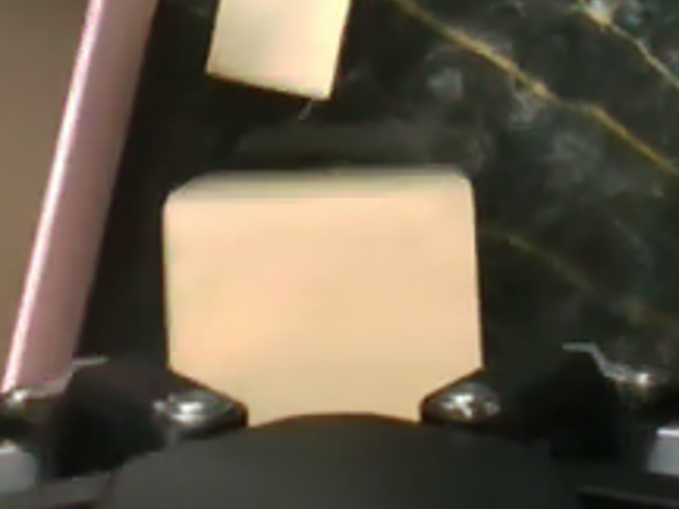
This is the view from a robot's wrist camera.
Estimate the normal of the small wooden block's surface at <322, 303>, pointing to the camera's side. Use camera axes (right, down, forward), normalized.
(-0.04, 0.14, -0.99)
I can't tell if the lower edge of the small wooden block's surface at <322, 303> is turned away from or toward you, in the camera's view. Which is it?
away
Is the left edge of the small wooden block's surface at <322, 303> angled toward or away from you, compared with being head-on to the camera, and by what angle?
3 degrees away
